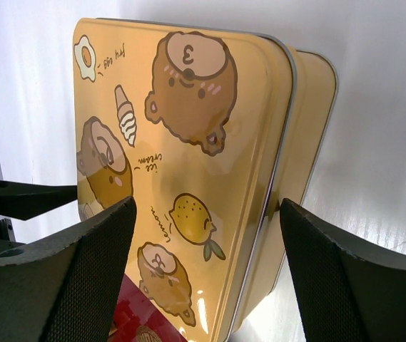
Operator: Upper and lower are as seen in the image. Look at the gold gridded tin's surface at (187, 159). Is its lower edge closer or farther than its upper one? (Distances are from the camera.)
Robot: Farther
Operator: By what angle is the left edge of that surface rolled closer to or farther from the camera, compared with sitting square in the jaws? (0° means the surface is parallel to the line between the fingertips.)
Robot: Farther by 40 degrees
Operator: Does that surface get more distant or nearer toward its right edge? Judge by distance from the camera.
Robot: Nearer
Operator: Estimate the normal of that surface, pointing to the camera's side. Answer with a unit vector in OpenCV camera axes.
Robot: x=-0.67, y=0.20, z=-0.71
